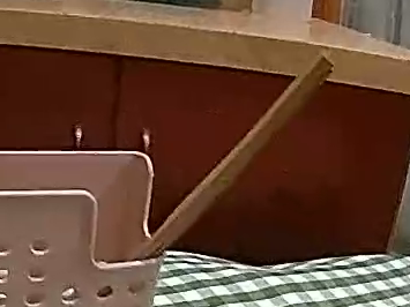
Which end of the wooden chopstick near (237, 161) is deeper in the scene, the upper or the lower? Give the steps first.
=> Ends: upper (328, 57); lower (141, 261)
Axis, lower to upper (right, down, forward): x=0.66, y=-0.71, z=-0.23
Result: the lower end
